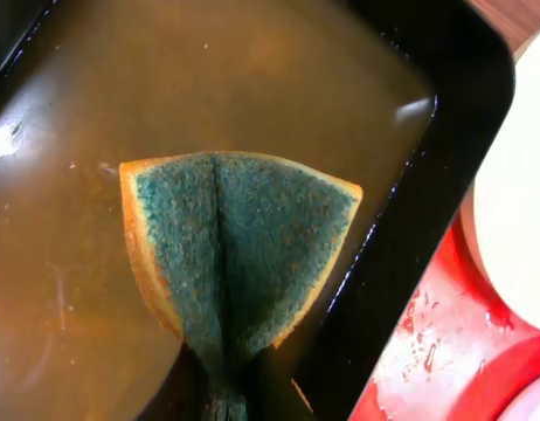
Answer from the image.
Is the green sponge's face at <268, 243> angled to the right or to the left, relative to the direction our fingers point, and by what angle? Left by 1°.
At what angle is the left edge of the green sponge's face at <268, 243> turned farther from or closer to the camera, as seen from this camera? Closer by 5°.
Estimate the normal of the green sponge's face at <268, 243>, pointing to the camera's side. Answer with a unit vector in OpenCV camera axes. [0.08, -0.20, -0.98]
